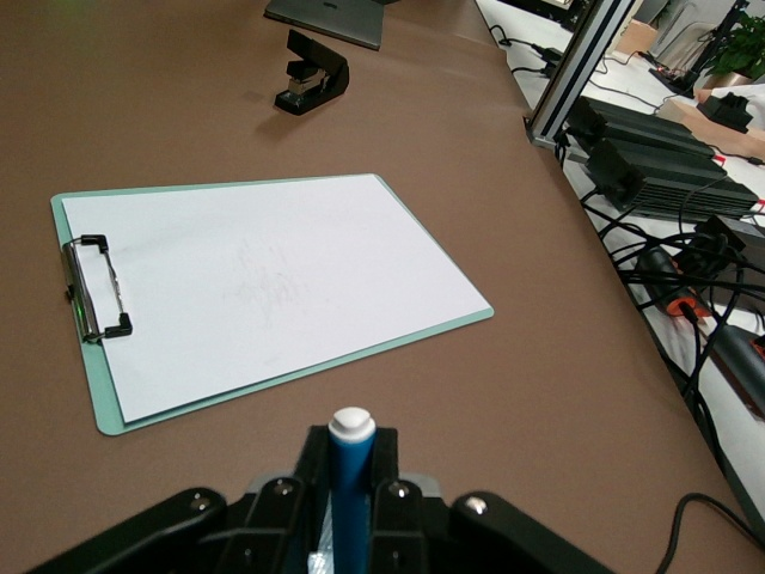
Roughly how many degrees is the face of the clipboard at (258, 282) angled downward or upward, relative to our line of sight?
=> 45° upward
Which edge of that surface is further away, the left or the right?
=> the right edge
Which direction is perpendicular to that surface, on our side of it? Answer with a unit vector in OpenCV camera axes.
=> (0.28, -0.70, -0.65)
